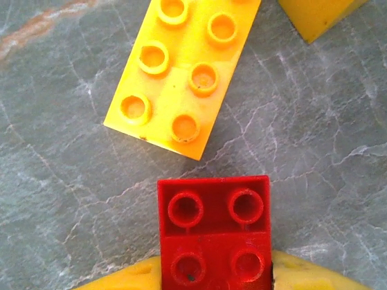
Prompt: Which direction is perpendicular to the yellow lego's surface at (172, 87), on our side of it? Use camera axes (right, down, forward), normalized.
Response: (0.02, -0.04, -1.00)

